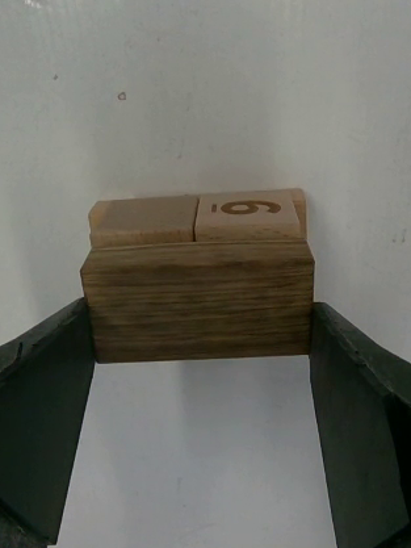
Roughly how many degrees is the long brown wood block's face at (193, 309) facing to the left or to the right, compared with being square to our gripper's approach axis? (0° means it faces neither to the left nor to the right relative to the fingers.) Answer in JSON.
{"direction": "right", "degrees": 1}
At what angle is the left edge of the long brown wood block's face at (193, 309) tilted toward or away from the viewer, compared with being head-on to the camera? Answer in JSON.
{"direction": "away", "degrees": 3}
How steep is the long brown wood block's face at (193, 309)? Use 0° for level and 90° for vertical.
4°
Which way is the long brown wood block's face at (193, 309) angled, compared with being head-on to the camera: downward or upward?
down
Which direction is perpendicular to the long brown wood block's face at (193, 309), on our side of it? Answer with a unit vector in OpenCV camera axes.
[-0.02, 0.41, -0.91]
